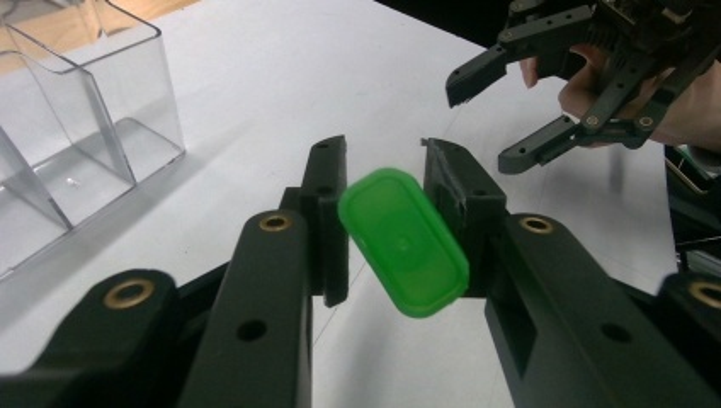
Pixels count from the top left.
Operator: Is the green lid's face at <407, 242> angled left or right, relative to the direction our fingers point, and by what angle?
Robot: 4 degrees left
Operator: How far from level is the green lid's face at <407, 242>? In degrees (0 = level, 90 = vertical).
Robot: 38 degrees
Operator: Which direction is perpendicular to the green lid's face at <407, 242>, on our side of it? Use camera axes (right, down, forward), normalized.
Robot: x=-0.07, y=-0.09, z=-0.99
